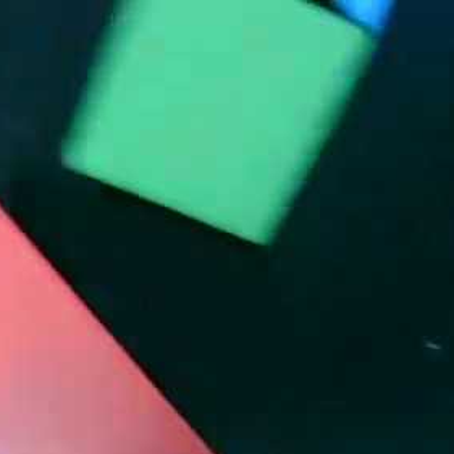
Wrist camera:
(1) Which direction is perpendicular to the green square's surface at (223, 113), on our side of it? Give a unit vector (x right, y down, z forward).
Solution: x=0.28, y=0.23, z=-0.93
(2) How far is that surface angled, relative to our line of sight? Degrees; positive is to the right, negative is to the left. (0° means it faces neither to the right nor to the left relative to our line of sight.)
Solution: 16
